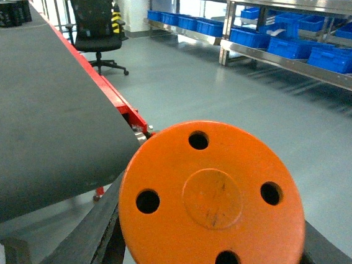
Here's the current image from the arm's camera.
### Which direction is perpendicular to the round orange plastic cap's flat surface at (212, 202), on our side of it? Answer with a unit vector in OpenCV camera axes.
x=0.06, y=-0.22, z=-0.97

